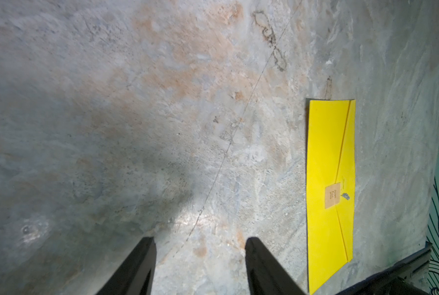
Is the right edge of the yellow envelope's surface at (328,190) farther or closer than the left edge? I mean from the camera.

Farther

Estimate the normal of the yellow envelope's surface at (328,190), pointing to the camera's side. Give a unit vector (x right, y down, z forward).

x=0.54, y=0.05, z=-0.84

